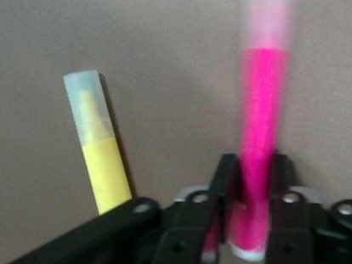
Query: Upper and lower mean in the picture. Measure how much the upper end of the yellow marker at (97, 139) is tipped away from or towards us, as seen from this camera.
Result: away from us by 4°
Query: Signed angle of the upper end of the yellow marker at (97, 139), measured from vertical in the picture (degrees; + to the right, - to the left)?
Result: -15
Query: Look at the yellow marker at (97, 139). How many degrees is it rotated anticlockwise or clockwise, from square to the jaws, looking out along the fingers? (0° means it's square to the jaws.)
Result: anticlockwise by 18°
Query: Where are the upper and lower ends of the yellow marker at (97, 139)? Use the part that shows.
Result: (80, 72) and (116, 207)
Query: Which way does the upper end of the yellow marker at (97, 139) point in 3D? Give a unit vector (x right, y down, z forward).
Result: (-0.30, -0.95, 0.02)
